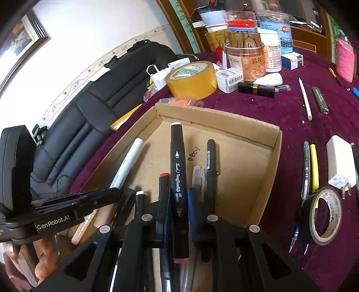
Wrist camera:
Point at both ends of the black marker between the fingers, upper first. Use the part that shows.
column 176, row 122 and column 181, row 262
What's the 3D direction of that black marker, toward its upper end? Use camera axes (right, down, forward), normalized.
[-0.04, -0.85, 0.53]
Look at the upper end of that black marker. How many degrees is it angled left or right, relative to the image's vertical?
left by 2 deg
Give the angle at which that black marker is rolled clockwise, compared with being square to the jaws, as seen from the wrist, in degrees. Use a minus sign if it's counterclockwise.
-3
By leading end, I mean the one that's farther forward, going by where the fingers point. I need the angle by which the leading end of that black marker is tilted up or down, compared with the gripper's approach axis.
up by 47 deg
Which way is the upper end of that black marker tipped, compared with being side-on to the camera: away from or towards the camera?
away from the camera
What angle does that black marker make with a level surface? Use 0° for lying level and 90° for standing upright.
7 deg
